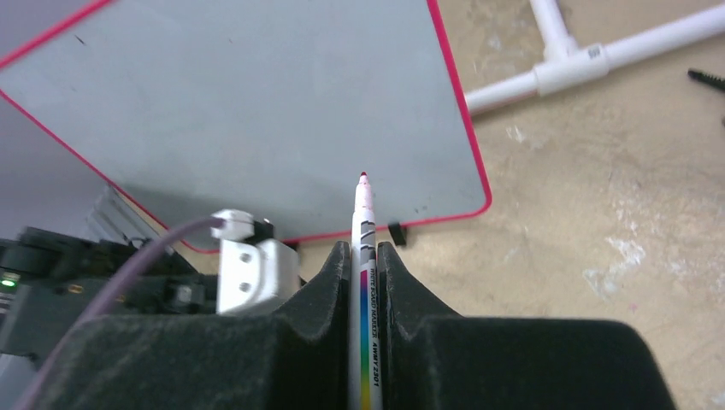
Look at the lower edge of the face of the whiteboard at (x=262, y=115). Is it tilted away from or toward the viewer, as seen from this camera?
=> Away
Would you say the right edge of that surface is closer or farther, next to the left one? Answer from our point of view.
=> Closer
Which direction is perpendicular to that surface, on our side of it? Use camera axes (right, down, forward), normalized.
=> (-0.20, 0.74, -0.65)
